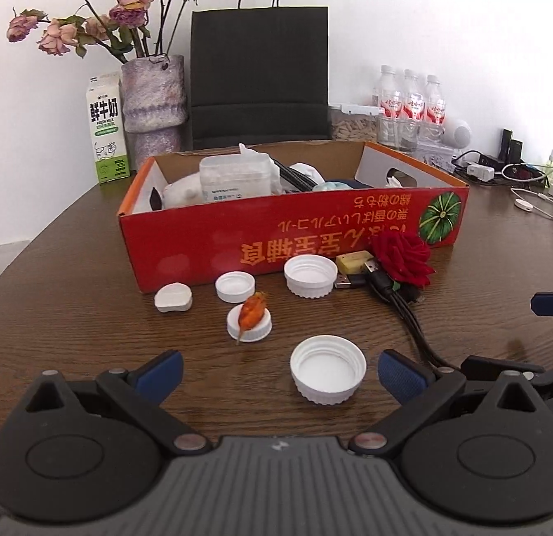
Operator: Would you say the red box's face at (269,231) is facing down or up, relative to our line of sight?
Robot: Down.
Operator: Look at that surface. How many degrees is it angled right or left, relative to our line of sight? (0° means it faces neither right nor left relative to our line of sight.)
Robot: Right by 16 degrees.
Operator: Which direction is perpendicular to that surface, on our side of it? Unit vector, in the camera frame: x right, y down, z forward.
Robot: [0.26, 0.56, -0.78]
